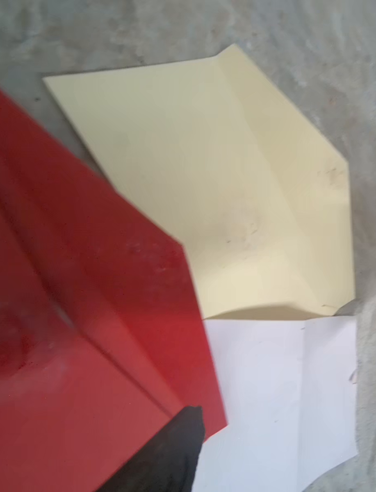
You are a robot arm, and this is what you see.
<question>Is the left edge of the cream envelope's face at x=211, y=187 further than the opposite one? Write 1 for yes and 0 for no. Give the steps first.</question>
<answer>Normal (right, down, forward): x=0.25, y=-0.13, z=-0.96
Result: 0</answer>
